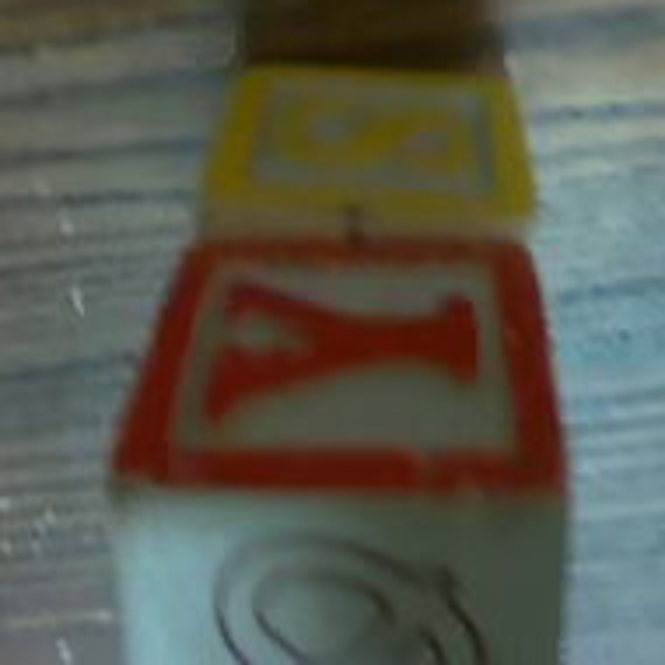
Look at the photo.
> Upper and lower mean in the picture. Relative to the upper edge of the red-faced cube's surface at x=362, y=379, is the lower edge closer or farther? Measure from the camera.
Closer.
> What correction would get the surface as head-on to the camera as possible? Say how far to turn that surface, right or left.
Turn it 1° left.
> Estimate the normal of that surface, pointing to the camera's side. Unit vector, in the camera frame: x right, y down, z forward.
[0.00, -0.78, -0.63]
